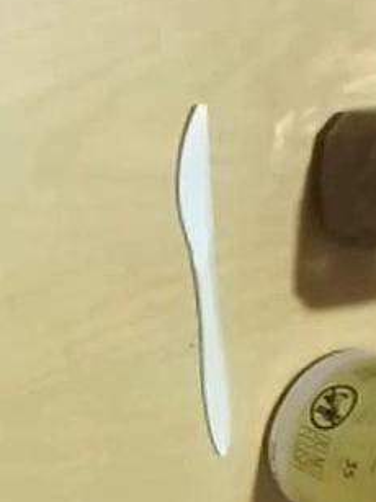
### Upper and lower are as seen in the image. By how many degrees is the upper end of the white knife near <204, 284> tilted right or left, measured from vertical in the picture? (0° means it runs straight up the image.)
6 deg left.

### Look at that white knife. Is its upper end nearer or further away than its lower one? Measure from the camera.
Nearer.

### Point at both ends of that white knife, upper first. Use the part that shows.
<186, 107> and <223, 455>

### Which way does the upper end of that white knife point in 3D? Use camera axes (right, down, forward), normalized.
x=-0.13, y=-0.95, z=-0.28

